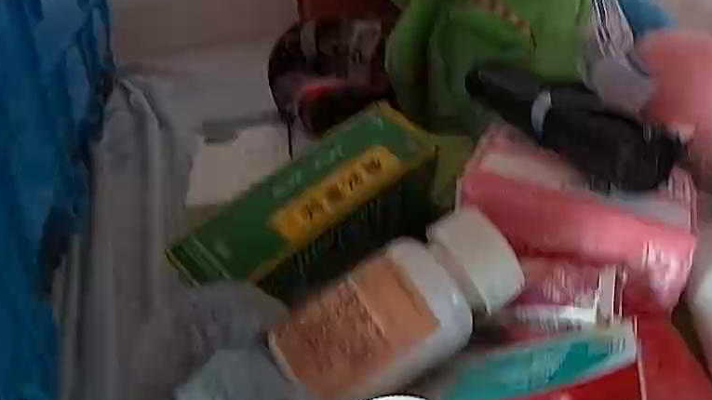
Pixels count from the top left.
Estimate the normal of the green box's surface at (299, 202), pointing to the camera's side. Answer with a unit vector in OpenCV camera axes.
[-0.18, -0.69, -0.70]
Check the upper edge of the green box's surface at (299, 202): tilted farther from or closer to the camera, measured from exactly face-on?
farther from the camera
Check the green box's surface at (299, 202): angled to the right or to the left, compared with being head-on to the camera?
to the left
